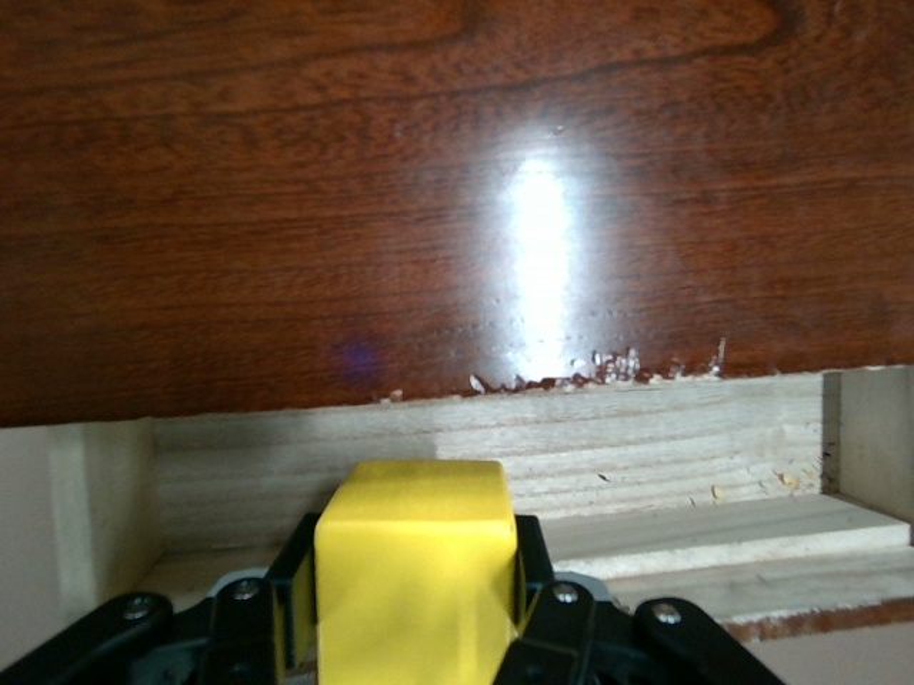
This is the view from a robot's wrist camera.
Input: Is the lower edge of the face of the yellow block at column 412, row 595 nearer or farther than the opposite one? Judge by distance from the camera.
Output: Farther.
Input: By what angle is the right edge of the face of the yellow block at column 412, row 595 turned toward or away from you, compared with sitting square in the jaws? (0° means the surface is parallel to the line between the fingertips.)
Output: 1° away from me.
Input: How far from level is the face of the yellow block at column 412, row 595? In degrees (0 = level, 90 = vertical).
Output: 7°.
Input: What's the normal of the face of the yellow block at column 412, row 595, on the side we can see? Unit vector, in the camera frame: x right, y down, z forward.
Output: (0.01, 0.07, -1.00)
